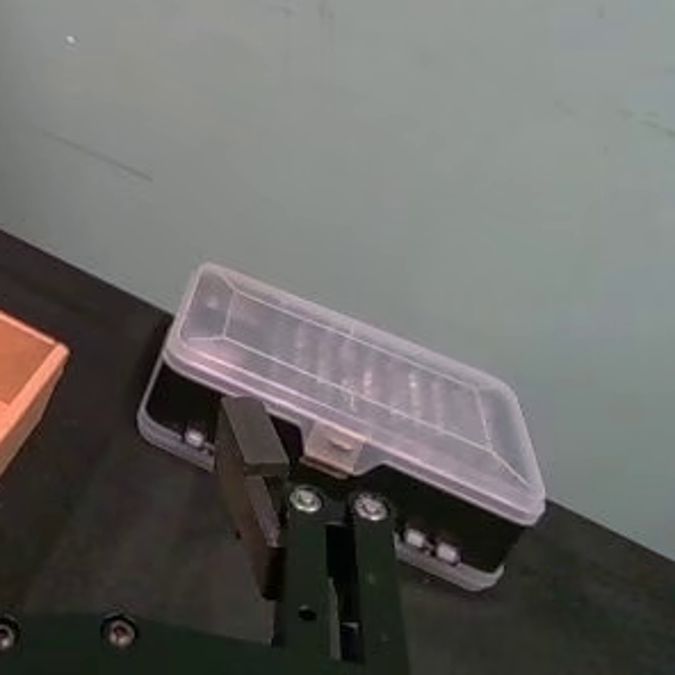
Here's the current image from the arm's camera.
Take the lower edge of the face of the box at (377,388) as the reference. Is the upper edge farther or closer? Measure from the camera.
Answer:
Farther
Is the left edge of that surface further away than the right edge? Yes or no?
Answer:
No
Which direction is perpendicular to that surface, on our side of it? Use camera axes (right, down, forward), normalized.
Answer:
(0.43, -0.76, -0.49)
